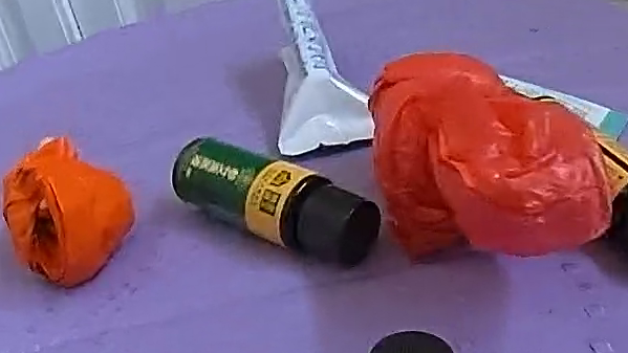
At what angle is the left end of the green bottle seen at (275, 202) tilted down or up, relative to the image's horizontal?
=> up by 24°
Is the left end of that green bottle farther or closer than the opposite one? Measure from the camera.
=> farther
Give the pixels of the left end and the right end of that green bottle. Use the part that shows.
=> (175, 159) and (374, 247)
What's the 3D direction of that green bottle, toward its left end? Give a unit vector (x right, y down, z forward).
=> x=-0.76, y=-0.32, z=0.57
